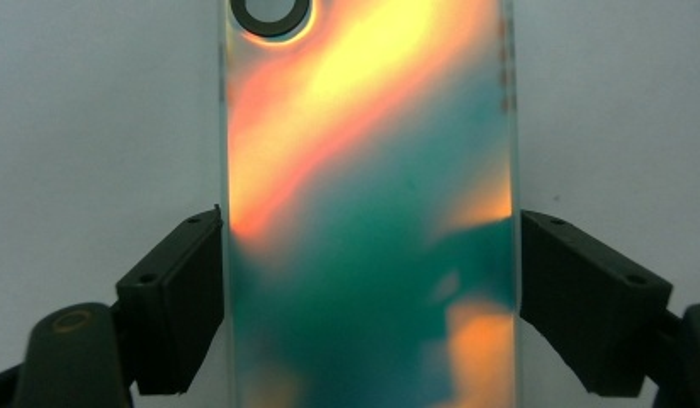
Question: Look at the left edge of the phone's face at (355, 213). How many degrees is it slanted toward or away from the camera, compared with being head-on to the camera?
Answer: 3° toward the camera

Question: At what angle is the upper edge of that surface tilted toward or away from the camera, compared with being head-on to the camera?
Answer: 2° toward the camera

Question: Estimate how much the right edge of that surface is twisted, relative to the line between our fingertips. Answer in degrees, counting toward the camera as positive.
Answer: -1

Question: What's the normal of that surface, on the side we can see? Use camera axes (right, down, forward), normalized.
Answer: (0.04, 0.01, -1.00)

